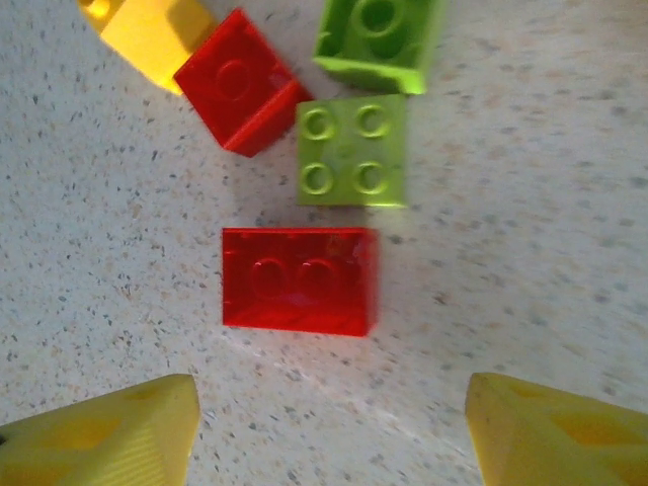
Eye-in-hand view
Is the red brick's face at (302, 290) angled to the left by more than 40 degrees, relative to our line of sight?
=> No
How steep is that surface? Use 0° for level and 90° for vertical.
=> 3 degrees
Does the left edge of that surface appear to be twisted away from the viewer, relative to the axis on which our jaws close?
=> Yes
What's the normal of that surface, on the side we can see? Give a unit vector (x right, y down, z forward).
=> x=-0.30, y=-0.02, z=-0.95
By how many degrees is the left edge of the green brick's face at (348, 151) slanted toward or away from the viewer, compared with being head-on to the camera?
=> Away by 15 degrees
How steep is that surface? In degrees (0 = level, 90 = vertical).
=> 1 degree
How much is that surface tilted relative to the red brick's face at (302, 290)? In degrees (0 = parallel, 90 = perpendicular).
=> 2 degrees
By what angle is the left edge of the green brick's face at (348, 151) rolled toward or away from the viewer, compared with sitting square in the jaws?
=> Away by 17 degrees
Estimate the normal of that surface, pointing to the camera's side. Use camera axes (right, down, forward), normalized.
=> x=-0.31, y=0.01, z=-0.95
